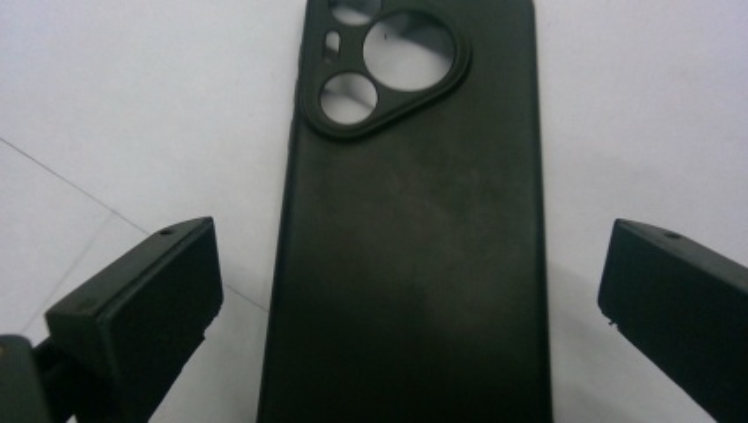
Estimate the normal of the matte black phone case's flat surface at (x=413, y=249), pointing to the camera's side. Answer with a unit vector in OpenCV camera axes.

[-0.03, -0.20, -0.98]

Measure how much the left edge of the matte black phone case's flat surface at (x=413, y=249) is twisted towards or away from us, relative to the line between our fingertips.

Away by 2°.

